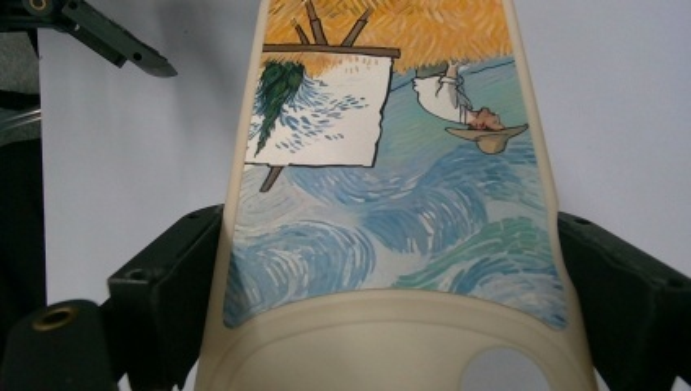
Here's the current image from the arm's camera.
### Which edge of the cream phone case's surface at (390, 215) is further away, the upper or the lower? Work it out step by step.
Normal (right, down, forward): x=-0.03, y=-0.33, z=-0.94
Result: The upper edge.

